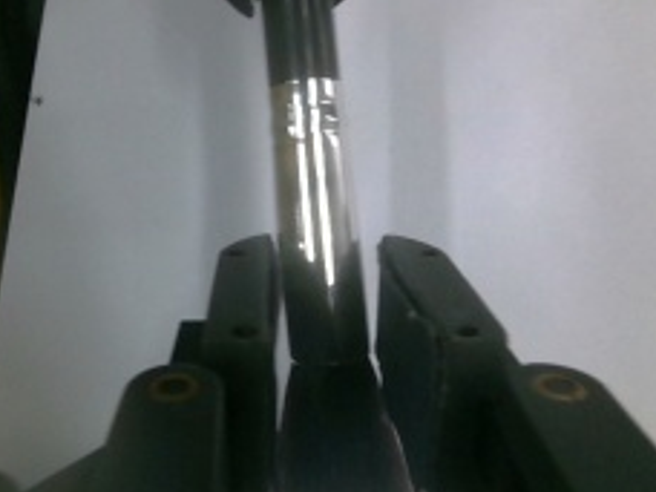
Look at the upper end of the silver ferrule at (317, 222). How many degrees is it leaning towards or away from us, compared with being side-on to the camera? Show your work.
Ends: upper (298, 79); lower (336, 363)
Axis, lower to upper (right, down, forward): x=-0.13, y=-0.99, z=0.02
Result: Away by 4°

